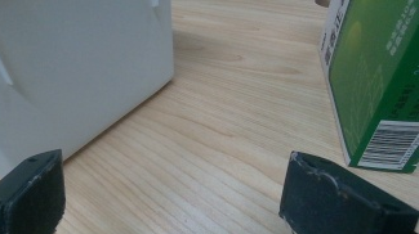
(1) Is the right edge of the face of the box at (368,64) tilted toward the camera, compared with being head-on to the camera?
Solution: Yes.
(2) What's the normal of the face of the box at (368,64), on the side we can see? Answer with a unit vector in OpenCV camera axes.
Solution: [-0.99, -0.06, 0.11]
